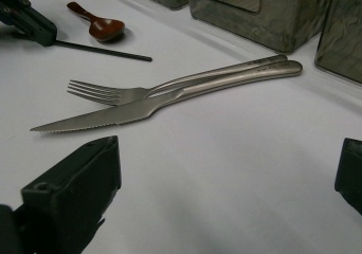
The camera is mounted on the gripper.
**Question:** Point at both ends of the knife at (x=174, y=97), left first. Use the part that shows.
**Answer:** (x=34, y=138) and (x=300, y=61)

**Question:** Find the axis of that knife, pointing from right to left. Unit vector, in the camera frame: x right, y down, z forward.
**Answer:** [-0.96, 0.29, 0.00]

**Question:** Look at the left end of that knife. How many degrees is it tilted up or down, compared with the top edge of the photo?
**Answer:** Down by 16 degrees.

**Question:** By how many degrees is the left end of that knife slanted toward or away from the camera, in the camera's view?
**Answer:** 0 degrees.

